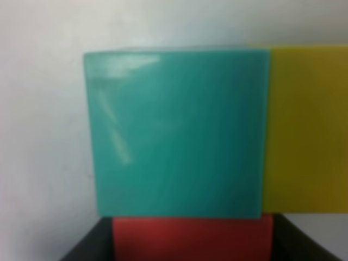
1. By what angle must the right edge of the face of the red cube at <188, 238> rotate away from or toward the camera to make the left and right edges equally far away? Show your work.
Normal (right, down, forward): [-0.05, 0.22, -0.97]
Result: turn it away from the camera by 1°
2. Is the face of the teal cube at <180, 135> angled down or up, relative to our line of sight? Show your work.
Normal (right, down, forward): [-0.03, 0.28, -0.96]
Result: down
